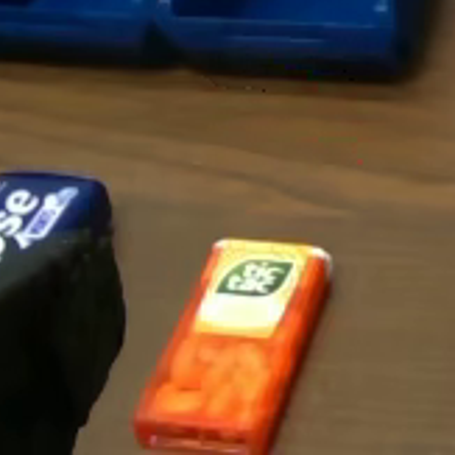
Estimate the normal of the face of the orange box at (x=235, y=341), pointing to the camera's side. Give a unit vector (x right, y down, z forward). (-0.20, -0.65, -0.73)
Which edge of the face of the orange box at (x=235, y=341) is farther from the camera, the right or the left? left
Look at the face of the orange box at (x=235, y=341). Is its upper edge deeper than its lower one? yes
